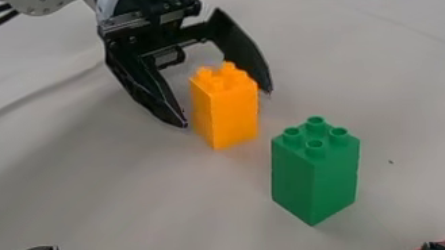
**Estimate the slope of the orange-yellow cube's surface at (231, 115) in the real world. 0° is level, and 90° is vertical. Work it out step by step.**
Normal (right, down, forward): (0.42, 0.45, -0.79)
Up: (-0.09, -0.87, -0.49)
Result: 87°

